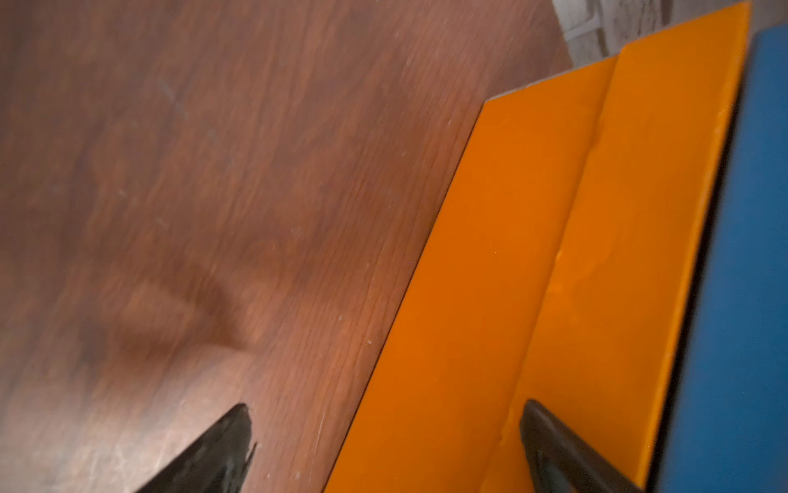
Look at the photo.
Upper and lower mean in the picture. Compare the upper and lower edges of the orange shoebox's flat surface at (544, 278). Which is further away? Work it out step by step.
Normal (right, down, forward): x=-0.69, y=-0.44, z=-0.58
Result: upper
